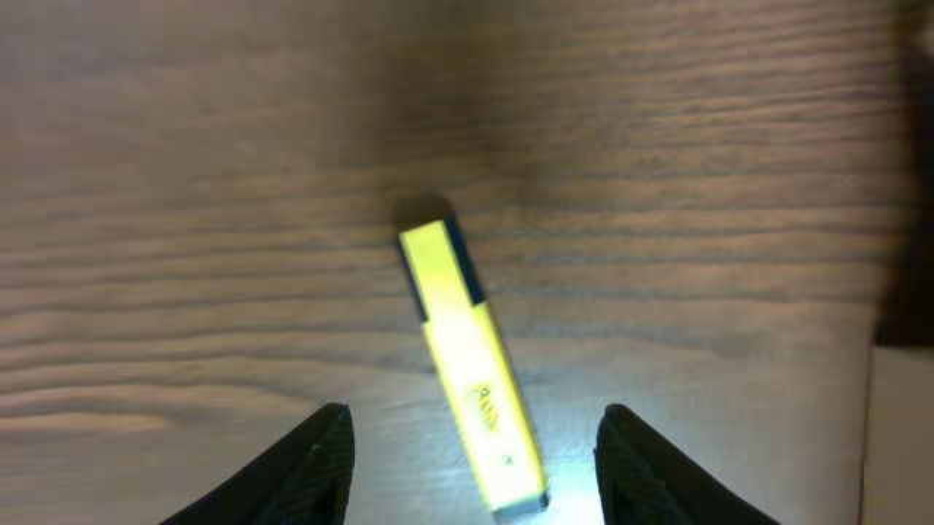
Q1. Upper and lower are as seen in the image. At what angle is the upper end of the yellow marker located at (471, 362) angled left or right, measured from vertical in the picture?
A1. Left by 18°

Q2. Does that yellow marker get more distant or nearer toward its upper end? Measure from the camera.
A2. Nearer

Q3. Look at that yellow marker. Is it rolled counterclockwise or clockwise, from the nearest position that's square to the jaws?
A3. Counterclockwise

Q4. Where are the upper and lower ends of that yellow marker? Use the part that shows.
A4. (425, 224) and (522, 516)

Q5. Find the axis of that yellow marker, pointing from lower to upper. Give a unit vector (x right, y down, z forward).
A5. x=-0.31, y=-0.95, z=-0.09

